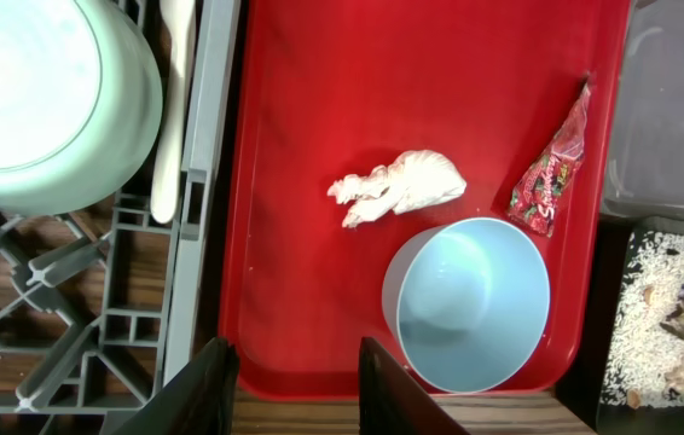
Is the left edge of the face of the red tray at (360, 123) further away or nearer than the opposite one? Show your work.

Normal (right, down, forward): (0.34, 0.07, -0.94)
Result: Nearer

